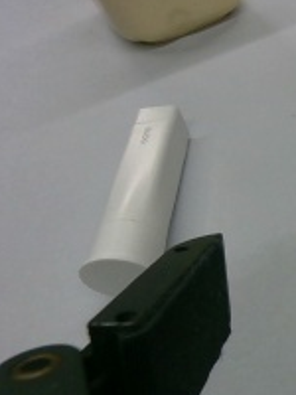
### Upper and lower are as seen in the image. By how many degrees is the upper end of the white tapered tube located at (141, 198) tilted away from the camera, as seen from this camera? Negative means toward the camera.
41

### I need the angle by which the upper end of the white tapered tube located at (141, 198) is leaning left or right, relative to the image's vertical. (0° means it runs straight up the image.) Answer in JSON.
{"direction": "right", "degrees": 17}

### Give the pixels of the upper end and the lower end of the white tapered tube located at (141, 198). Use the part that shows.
(169, 105) and (112, 294)

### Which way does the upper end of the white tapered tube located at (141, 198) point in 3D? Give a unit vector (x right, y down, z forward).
(0.21, -0.74, 0.64)

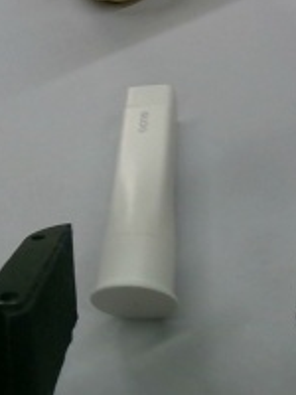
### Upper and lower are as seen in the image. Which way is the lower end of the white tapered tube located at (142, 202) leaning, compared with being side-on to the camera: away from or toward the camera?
toward

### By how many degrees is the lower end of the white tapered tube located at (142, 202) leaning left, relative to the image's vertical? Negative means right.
4

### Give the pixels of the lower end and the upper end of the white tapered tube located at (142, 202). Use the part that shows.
(134, 317) and (149, 84)

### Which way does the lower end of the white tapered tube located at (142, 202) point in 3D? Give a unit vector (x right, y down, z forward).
(-0.05, 0.82, -0.58)

